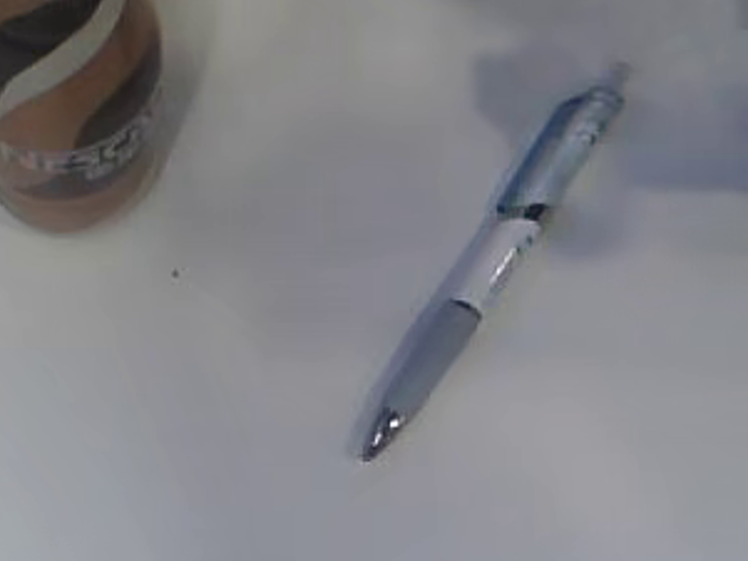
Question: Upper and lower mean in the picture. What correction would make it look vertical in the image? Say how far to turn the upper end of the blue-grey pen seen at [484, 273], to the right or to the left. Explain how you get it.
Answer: Ends: upper [617, 62]; lower [365, 461]
Result: turn it 32 deg to the left

